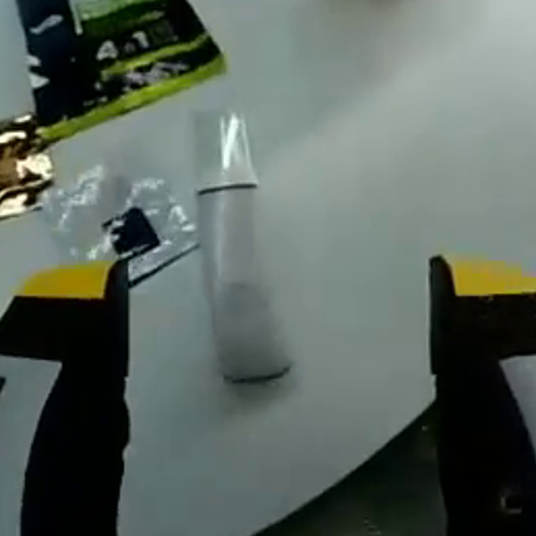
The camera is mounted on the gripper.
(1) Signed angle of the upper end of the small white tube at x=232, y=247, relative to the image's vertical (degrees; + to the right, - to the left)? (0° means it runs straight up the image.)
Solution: -7
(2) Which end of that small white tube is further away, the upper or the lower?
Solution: Upper
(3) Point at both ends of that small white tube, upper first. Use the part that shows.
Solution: x=217, y=112 and x=251, y=380
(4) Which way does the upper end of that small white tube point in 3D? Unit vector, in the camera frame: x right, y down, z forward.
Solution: x=-0.15, y=-0.95, z=0.27
